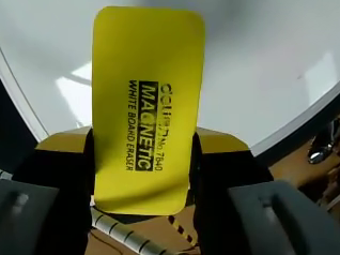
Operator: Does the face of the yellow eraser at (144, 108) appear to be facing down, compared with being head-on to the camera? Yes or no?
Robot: yes
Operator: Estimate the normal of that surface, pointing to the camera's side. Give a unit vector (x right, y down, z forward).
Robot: x=0.14, y=0.35, z=-0.93
